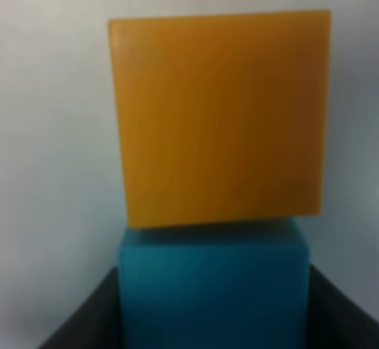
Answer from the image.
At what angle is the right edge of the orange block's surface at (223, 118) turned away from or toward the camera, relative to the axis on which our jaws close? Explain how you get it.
Normal (right, down, forward): (0.07, 0.27, -0.96)
Line between the fingertips: (1.00, -0.01, 0.00)
Result: Away from the camera by 4 degrees
